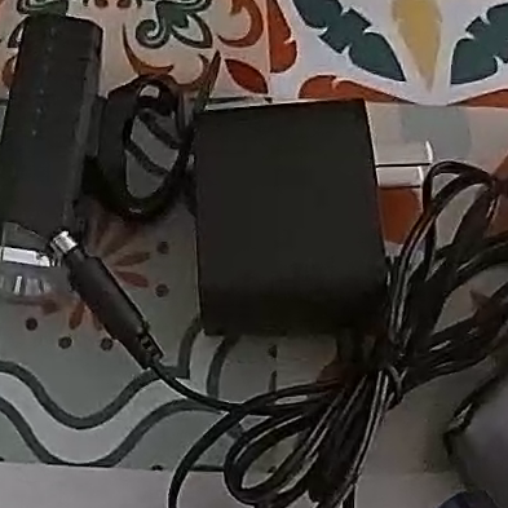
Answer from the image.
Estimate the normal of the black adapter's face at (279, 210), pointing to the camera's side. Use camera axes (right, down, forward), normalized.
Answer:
(-0.02, -0.32, -0.95)
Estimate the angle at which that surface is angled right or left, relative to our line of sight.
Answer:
0°
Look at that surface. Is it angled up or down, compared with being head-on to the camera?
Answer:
up
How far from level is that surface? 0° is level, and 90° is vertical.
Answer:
5°
